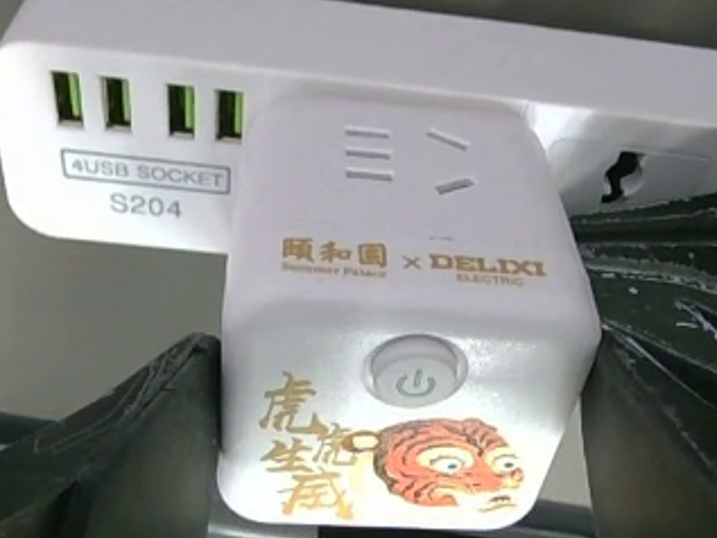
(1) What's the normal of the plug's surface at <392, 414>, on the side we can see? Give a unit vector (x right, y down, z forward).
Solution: [-0.01, 0.57, -0.82]
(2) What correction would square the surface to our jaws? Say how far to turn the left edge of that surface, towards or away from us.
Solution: Turn it 2° away from us
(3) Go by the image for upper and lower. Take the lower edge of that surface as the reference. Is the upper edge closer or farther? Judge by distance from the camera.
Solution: Closer
